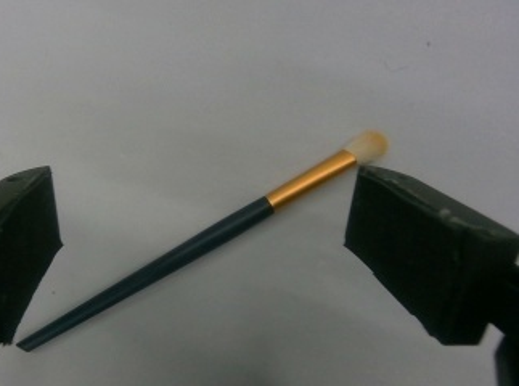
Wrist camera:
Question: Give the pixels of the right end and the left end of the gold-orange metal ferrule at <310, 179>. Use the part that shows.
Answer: <353, 154> and <270, 202>

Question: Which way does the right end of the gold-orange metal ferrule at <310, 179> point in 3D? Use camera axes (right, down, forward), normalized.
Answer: (0.85, -0.51, 0.16)

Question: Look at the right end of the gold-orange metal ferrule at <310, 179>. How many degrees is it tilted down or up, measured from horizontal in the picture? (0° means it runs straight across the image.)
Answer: 30 degrees up.

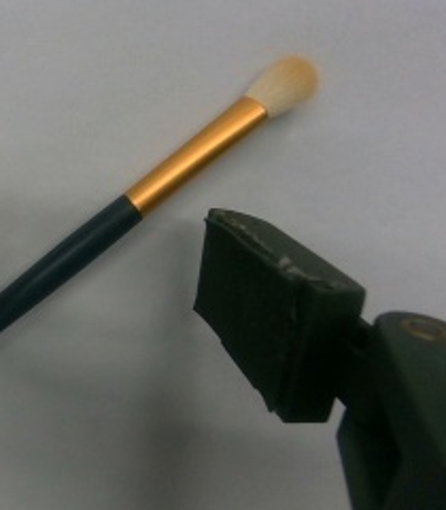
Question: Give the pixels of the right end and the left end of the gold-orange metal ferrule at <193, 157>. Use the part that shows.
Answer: <259, 103> and <133, 204>

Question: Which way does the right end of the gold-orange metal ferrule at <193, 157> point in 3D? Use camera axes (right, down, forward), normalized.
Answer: (0.76, -0.62, 0.17)

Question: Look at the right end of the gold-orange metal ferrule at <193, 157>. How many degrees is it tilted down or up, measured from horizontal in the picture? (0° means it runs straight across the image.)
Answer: 39 degrees up.

